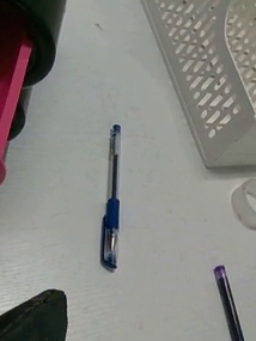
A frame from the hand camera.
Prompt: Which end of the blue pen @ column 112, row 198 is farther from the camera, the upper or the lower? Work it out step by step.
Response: Ends: lower column 108, row 269; upper column 117, row 124
Axis, upper to lower (right, down, forward): [-0.04, 0.81, -0.59]
Result: Upper.

